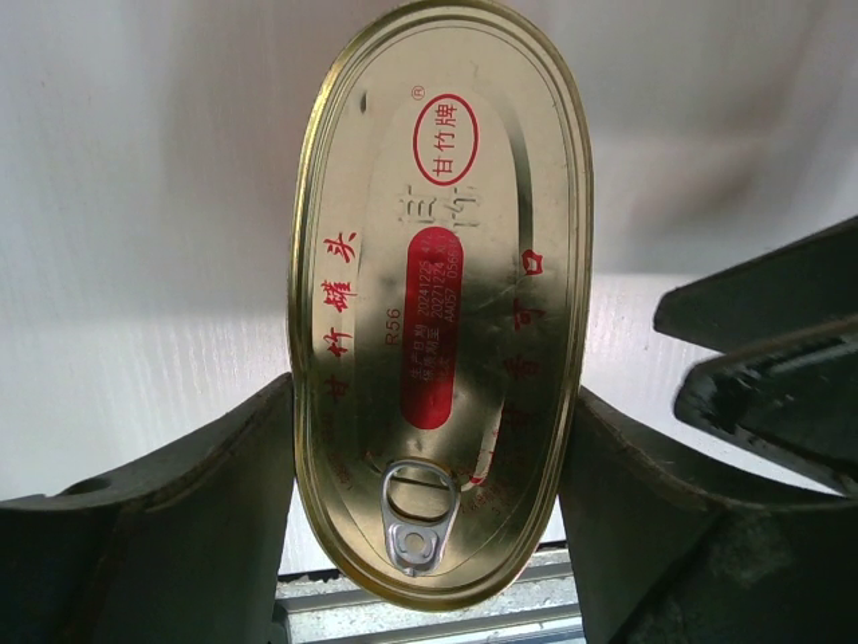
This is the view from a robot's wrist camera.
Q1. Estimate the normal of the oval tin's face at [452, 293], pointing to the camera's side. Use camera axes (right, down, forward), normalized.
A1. (-0.19, 0.15, -0.97)

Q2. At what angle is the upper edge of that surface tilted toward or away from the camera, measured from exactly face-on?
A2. Toward by 6 degrees.

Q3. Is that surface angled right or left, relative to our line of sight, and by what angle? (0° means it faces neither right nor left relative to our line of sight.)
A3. Left by 8 degrees.

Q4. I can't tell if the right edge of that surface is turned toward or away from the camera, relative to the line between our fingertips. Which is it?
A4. Toward.

